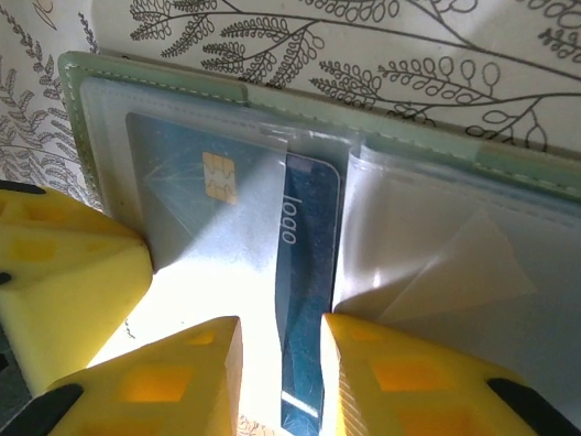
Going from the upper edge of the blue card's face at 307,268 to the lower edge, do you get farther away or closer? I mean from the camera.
Farther away.
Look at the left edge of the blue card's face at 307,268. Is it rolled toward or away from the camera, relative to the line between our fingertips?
Away.
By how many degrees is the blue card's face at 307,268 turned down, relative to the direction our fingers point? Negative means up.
4
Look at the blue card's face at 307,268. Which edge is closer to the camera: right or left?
Right.
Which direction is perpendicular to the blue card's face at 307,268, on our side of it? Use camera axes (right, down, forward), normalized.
x=-0.49, y=0.50, z=-0.71
